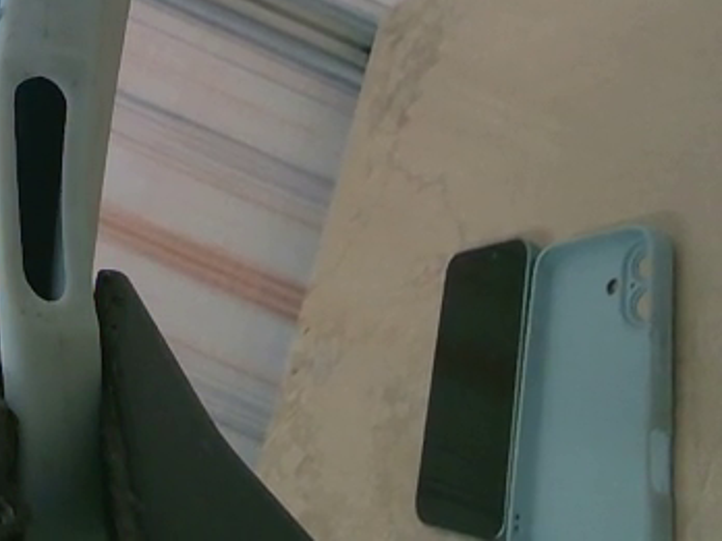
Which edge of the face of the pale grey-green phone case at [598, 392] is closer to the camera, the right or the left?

the right edge

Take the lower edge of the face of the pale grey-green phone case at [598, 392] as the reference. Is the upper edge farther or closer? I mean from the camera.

farther

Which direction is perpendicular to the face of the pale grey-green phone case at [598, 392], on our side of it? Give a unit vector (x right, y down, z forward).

x=-0.84, y=-0.34, z=-0.43

